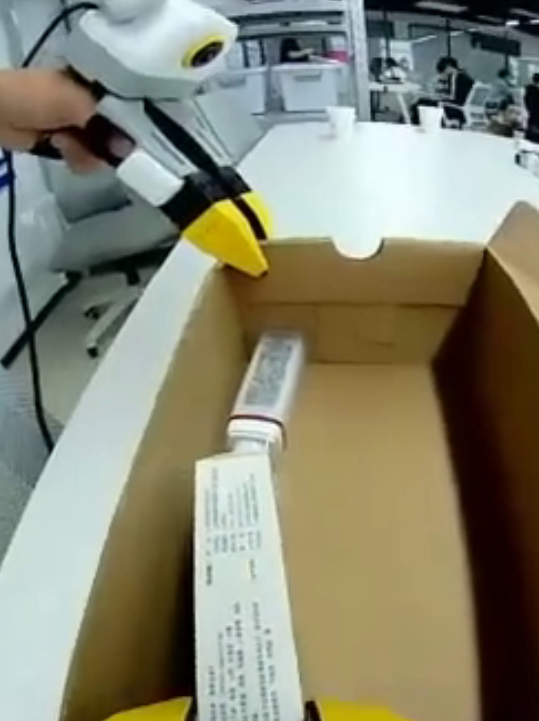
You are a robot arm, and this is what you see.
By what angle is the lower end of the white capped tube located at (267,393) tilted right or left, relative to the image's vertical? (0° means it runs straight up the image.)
left by 18 degrees

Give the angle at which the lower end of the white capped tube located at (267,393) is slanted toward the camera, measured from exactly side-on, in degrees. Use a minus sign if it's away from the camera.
47

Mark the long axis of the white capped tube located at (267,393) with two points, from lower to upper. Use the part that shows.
(247,455) and (287,330)

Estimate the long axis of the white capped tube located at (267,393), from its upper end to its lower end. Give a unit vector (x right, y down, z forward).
x=-0.21, y=0.62, z=-0.76

